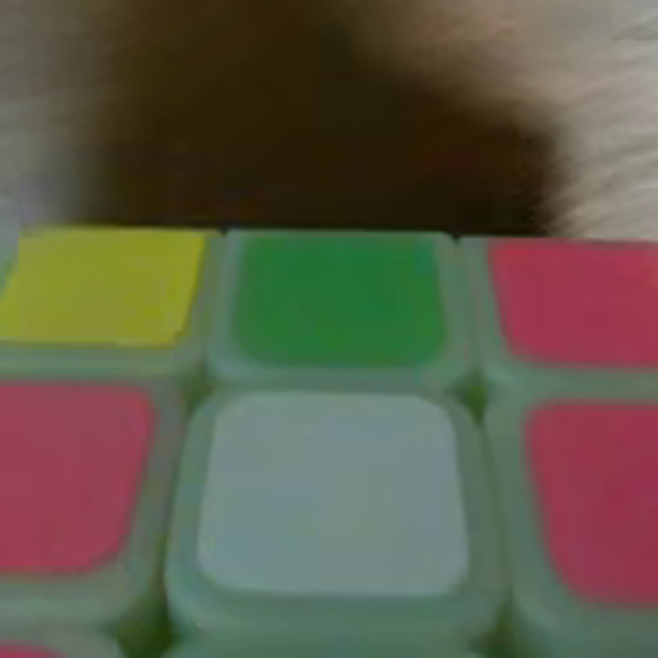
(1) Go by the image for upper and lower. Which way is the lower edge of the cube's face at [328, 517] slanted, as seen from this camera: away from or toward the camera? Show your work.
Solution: Normal (right, down, forward): (0.01, -0.67, -0.75)
Result: toward
